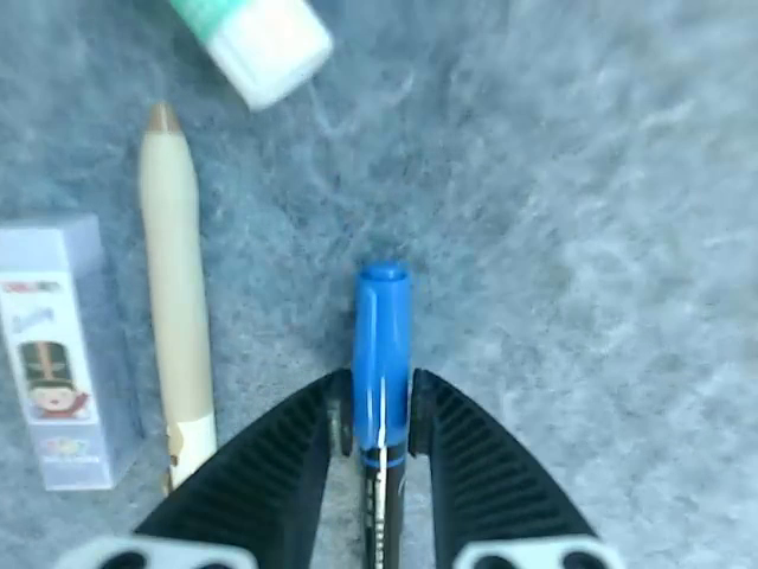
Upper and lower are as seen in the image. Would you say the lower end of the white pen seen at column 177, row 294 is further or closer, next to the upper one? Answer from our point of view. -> further
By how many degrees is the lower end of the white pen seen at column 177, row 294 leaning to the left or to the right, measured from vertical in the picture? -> 5 degrees right
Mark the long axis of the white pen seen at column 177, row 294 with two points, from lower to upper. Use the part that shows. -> column 194, row 483 and column 159, row 103
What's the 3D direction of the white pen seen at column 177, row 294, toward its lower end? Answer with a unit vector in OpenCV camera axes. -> [0.00, 0.97, 0.23]
